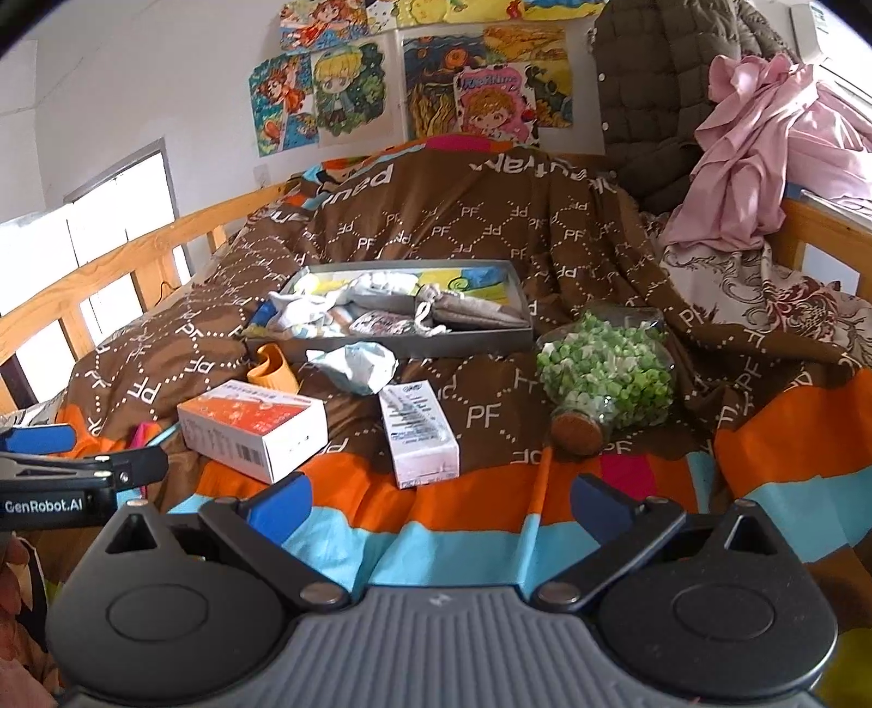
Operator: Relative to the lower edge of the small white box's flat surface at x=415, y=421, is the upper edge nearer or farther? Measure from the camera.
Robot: Farther
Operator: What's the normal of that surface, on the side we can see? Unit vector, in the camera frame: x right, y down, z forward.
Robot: x=-0.06, y=-0.90, z=-0.43
